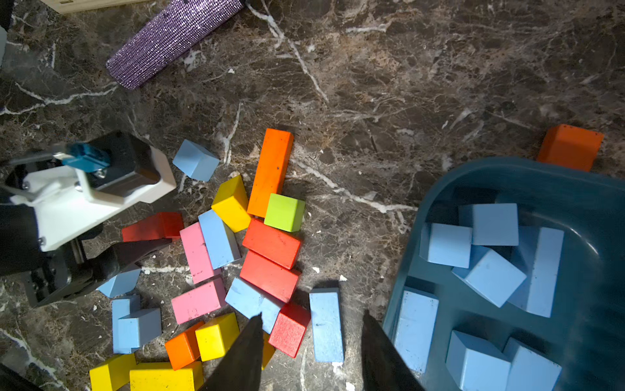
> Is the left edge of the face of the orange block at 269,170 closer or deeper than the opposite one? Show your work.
Normal (right, down, forward): (-0.21, -0.09, -0.97)
Result: Deeper
